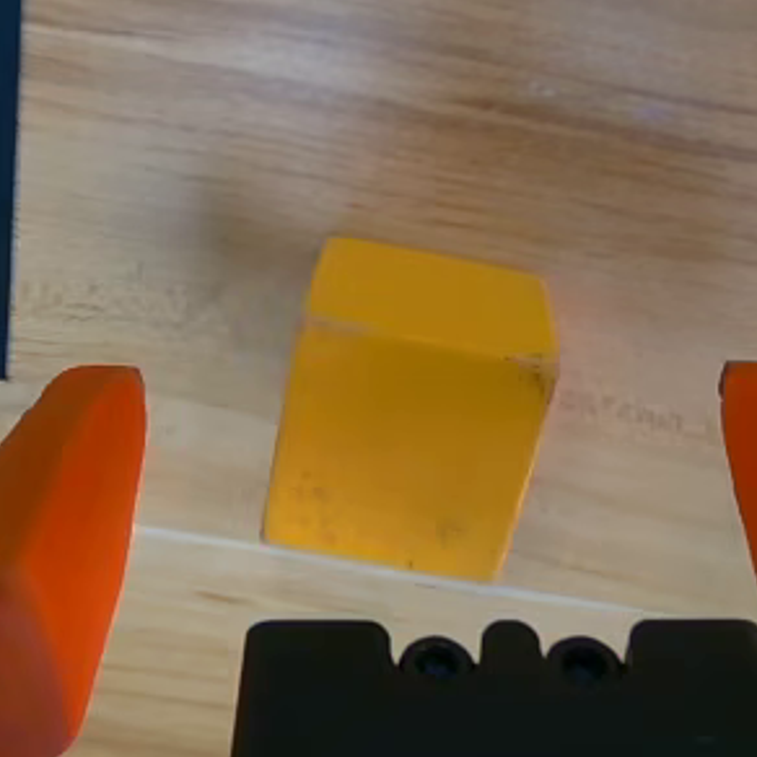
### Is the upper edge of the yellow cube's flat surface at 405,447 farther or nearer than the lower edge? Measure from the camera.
Nearer.

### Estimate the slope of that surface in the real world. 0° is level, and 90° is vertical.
1 degree.

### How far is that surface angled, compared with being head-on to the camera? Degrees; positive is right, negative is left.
-2

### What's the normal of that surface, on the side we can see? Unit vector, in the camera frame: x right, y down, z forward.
(-0.06, 0.45, -0.89)

